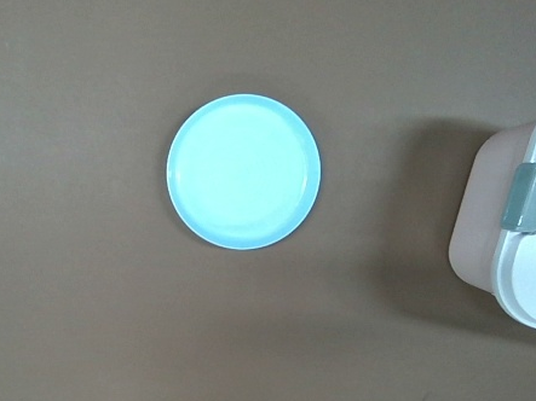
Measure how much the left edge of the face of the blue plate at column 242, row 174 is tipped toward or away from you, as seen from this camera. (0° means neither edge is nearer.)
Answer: 6° toward
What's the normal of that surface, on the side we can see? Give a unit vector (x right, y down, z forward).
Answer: (0.16, 0.03, -0.99)
